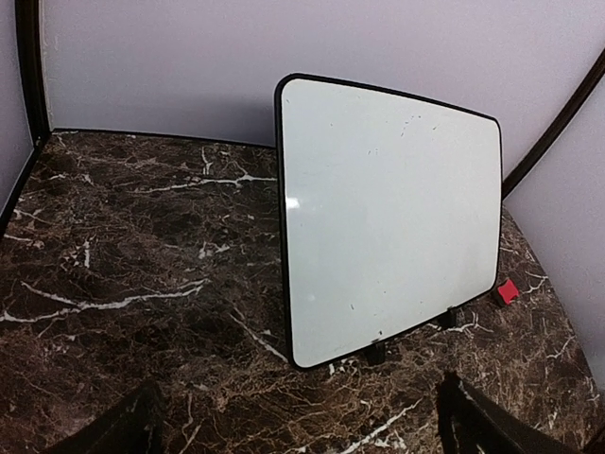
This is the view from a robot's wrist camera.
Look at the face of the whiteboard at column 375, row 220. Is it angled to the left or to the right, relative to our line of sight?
to the right
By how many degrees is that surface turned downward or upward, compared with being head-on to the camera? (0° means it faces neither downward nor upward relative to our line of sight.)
8 degrees downward
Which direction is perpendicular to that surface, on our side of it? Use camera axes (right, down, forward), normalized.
x=0.49, y=0.12, z=-0.86
